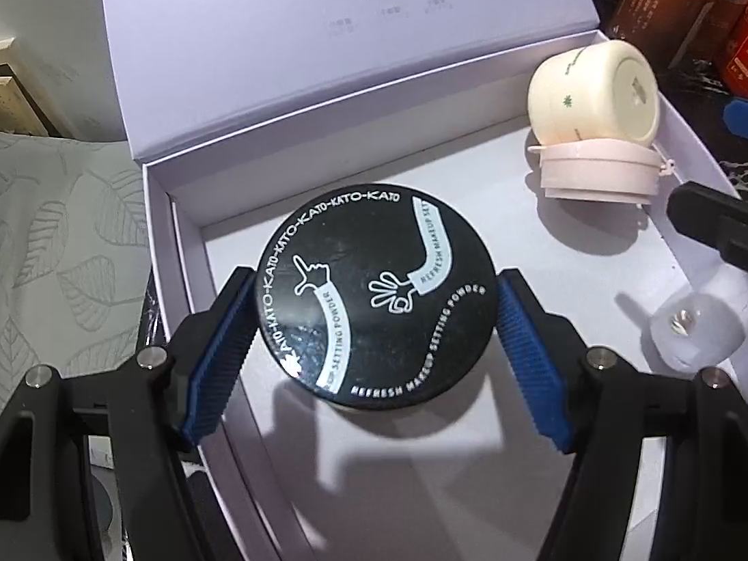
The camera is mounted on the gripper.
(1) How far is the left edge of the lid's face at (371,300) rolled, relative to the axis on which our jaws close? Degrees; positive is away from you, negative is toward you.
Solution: 0
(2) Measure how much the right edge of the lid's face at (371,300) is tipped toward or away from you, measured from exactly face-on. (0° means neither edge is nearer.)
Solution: 0 degrees
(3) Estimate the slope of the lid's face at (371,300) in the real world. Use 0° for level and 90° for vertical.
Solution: 0 degrees
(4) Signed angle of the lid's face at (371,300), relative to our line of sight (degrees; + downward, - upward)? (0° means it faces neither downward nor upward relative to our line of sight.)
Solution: -14
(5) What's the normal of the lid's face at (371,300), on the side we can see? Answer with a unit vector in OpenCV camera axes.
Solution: (0.01, -0.29, -0.96)
